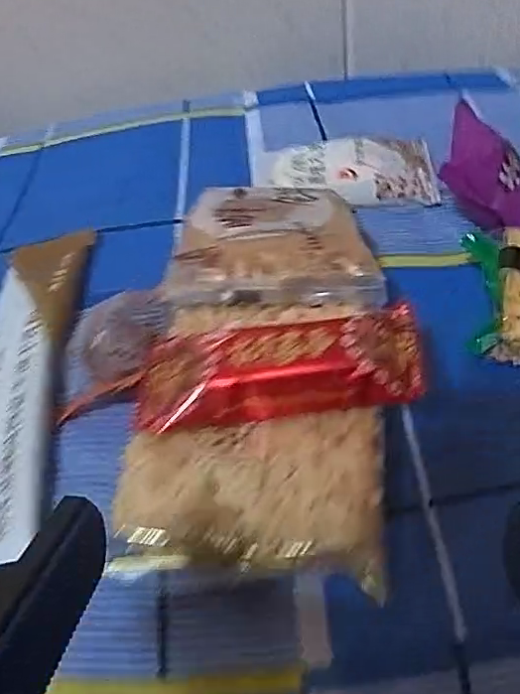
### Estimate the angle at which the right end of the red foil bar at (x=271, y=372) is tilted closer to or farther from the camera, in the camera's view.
closer to the camera by 6 deg

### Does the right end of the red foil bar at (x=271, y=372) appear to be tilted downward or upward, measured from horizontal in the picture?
upward

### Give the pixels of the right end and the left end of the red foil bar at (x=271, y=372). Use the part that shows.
(x=422, y=350) and (x=120, y=393)

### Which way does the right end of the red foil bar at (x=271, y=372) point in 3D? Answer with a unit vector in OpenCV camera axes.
(0.98, -0.15, -0.11)

